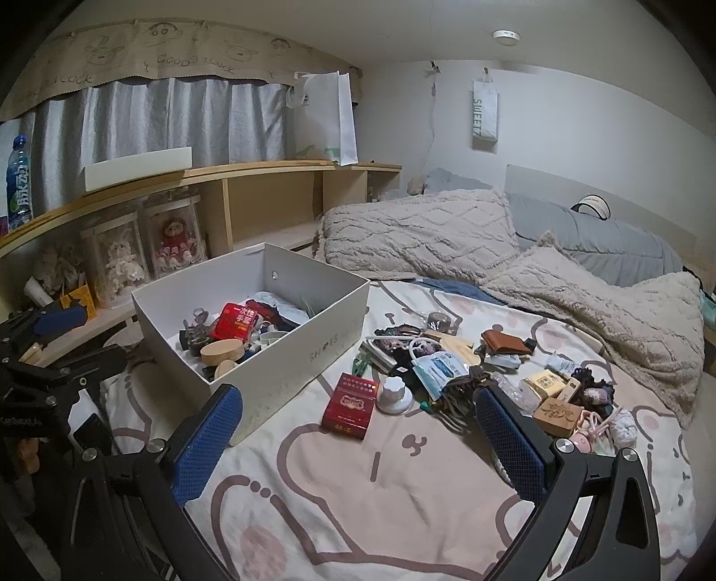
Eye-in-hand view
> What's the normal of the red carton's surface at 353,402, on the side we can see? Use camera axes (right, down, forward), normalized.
(0.19, -0.89, -0.42)
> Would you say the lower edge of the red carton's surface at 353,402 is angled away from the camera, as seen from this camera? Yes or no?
No
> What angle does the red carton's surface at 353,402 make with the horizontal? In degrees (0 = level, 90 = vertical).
8 deg
